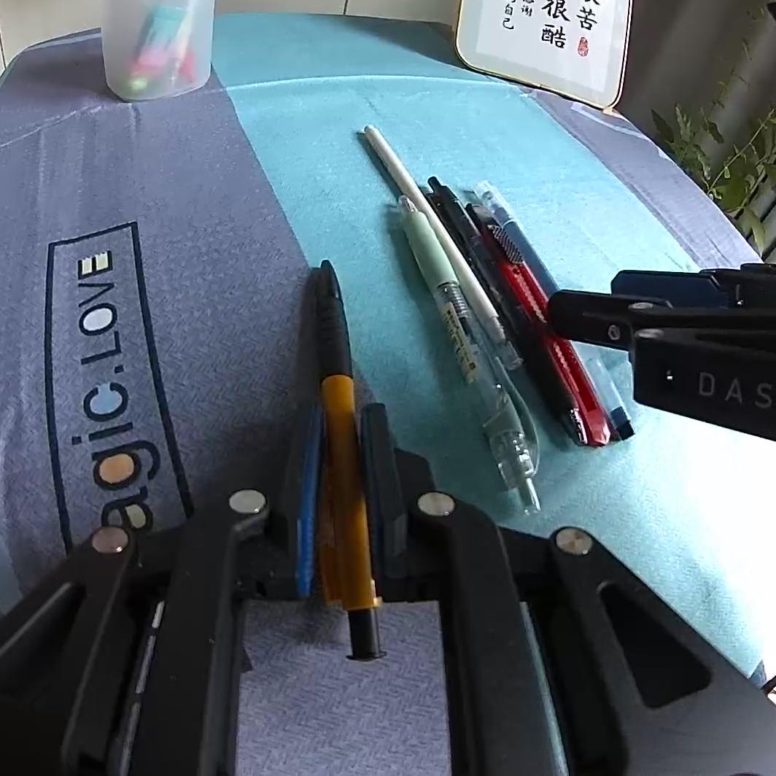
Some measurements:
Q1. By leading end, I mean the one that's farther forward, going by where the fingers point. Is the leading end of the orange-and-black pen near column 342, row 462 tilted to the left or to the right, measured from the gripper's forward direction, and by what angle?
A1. 5 deg left

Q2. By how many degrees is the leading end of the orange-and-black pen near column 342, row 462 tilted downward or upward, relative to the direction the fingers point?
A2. 31 deg up

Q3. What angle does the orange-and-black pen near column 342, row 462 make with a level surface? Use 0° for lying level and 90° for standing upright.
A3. 6 deg

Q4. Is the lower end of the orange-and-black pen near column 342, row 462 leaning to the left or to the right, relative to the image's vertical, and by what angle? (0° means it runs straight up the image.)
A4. 5 deg right

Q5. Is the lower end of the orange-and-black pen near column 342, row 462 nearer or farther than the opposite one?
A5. nearer

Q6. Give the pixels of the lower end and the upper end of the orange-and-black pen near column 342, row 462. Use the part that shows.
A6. column 360, row 660 and column 327, row 260

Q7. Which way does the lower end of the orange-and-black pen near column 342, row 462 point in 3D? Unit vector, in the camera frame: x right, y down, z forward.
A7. (0.13, 0.84, -0.53)

